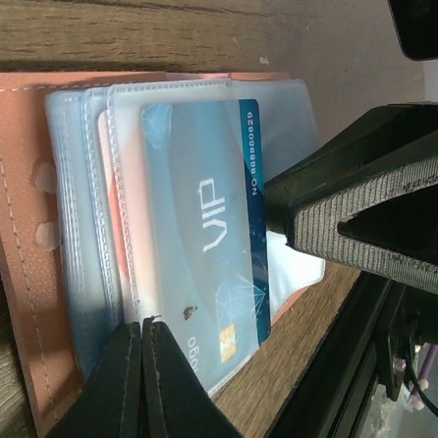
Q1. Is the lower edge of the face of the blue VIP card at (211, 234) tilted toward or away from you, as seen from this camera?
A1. away

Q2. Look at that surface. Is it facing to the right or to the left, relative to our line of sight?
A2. right

